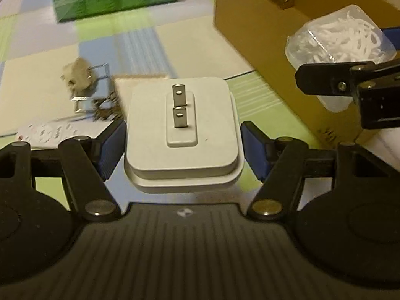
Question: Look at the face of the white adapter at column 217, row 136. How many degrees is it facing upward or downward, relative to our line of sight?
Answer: 28 deg upward

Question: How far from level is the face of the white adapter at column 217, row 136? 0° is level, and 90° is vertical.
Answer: 6 deg

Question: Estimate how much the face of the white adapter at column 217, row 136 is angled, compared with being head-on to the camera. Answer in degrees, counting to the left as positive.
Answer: -4

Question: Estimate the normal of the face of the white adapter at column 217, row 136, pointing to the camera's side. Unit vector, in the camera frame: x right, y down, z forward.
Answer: x=0.01, y=-0.43, z=-0.90

